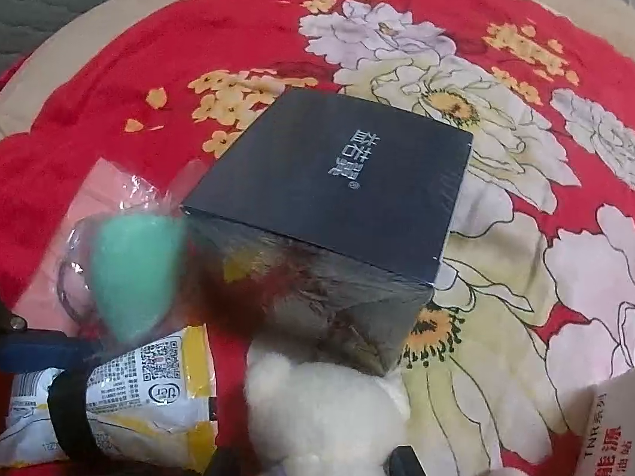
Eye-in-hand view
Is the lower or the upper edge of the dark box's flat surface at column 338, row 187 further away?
the upper edge
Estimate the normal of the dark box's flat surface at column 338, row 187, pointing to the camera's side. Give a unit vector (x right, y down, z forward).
[-0.02, -0.60, -0.80]
